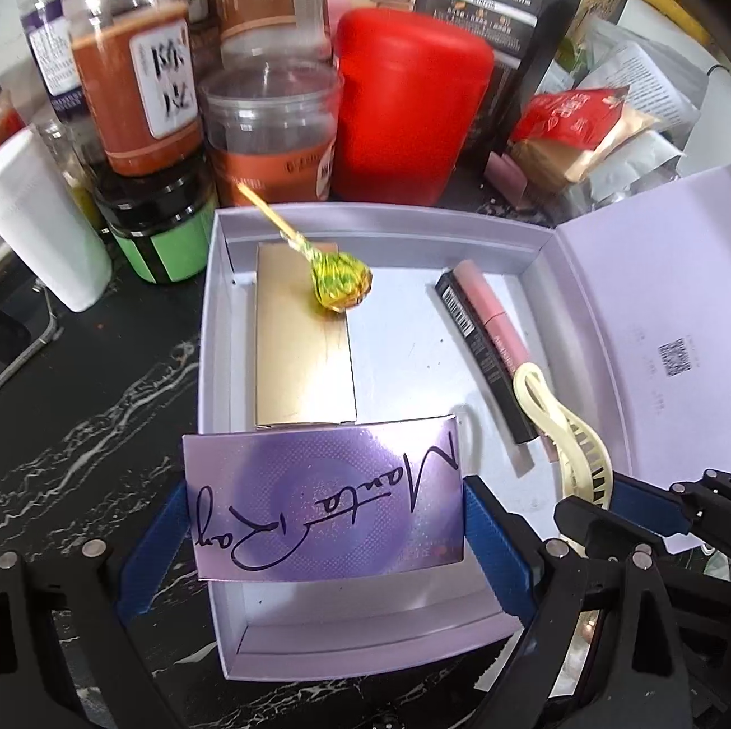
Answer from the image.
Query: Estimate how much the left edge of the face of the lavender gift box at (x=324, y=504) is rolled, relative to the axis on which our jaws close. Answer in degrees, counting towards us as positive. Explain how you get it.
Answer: Normal (right, down, forward): [0.13, -0.22, -0.97]
Line between the fingertips: [0.99, 0.01, 0.14]
Result: -1
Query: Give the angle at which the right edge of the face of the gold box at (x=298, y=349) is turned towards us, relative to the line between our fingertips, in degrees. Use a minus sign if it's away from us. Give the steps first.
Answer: Normal (right, down, forward): [0.19, -0.36, -0.91]
Line between the fingertips: [0.99, 0.01, 0.14]
Result: -3
